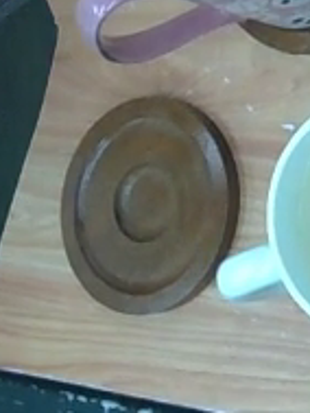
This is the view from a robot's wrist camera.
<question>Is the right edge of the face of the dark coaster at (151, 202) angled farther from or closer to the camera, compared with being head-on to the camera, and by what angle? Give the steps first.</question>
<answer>Normal (right, down, forward): [-0.60, -0.01, -0.80]
Result: 37 degrees closer to the camera</answer>
